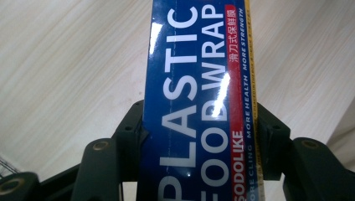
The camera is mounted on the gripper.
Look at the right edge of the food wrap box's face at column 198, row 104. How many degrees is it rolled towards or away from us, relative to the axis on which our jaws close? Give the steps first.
Normal (right, down, forward): x=-0.09, y=-0.25, z=-0.96
Line between the fingertips: x=1.00, y=0.00, z=0.00
Result: Towards by 5 degrees.
